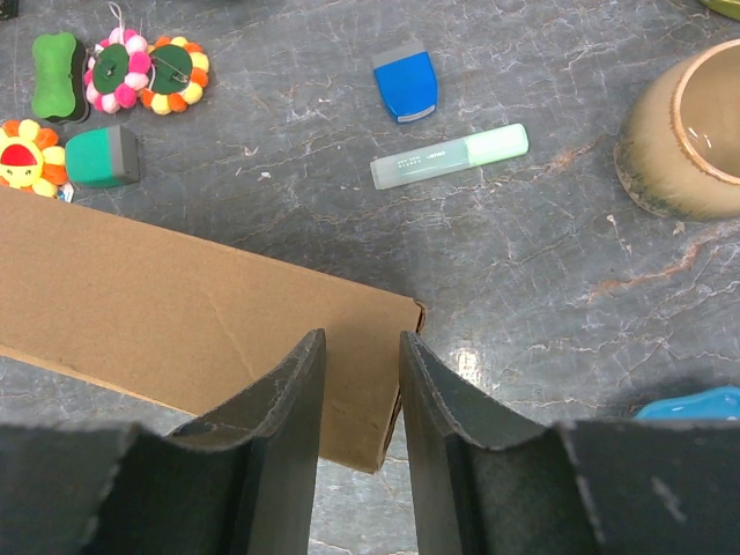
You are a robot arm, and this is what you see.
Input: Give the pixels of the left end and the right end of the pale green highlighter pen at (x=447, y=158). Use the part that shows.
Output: (x=372, y=177) and (x=527, y=137)
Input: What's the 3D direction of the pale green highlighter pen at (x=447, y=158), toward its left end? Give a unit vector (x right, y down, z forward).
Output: x=-0.97, y=0.23, z=0.13
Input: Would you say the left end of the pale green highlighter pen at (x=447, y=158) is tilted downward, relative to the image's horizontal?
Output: Yes
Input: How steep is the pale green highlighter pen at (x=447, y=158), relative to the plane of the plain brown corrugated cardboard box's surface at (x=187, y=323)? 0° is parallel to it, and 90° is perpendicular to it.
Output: 10°
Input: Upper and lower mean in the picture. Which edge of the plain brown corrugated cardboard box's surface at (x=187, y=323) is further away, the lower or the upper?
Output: Upper
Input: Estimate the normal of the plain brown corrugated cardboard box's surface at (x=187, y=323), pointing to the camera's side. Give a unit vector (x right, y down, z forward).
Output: x=-0.03, y=-0.37, z=-0.93
